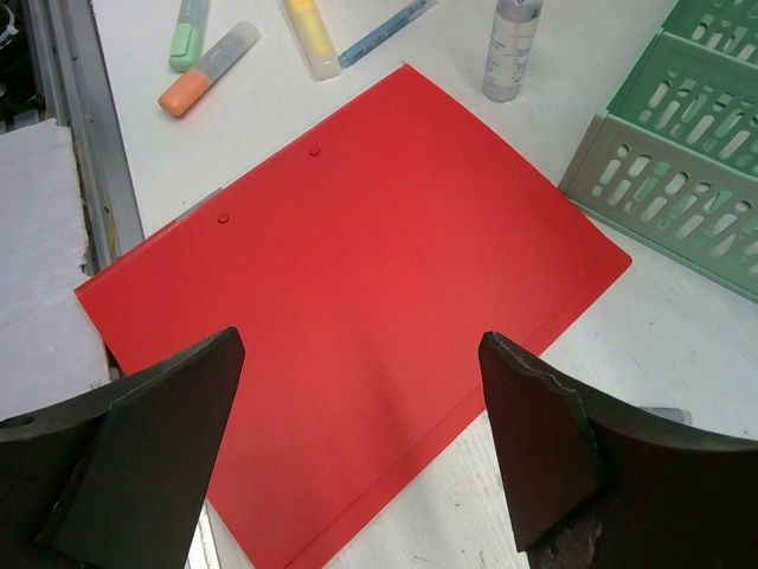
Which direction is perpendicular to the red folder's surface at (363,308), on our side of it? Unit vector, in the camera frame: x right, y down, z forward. (-0.02, -0.36, -0.93)
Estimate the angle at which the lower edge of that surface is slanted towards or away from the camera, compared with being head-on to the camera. 18 degrees towards the camera.
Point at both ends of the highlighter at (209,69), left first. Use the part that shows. (166,111) and (253,25)
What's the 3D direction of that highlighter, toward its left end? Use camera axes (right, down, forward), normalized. (-0.41, 0.79, -0.46)
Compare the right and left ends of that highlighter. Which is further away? The right end.
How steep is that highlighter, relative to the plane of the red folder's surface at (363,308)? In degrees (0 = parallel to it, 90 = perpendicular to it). 9 degrees.
